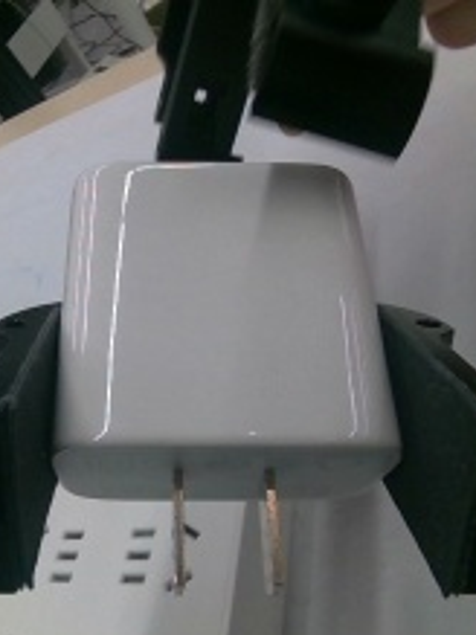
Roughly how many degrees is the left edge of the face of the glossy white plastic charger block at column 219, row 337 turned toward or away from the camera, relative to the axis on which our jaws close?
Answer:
away from the camera by 2°
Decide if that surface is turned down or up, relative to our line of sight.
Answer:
up
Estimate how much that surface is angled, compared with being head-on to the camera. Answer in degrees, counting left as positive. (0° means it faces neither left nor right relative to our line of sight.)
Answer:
-4
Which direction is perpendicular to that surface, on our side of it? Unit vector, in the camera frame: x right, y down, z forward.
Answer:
x=0.08, y=-0.52, z=-0.85
